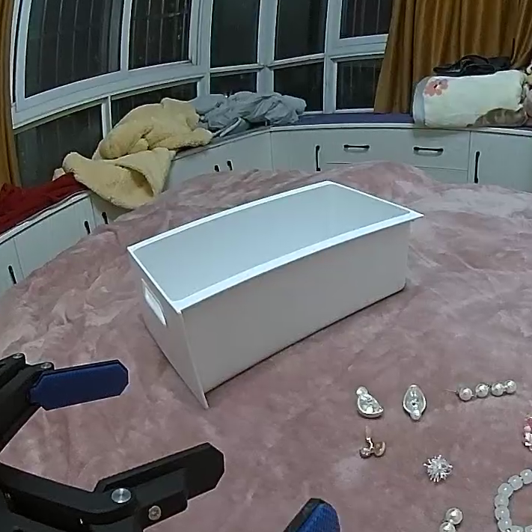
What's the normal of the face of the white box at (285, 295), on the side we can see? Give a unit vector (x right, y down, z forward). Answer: x=0.53, y=0.42, z=-0.74
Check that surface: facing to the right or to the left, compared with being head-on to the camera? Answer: right
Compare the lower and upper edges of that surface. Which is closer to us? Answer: upper
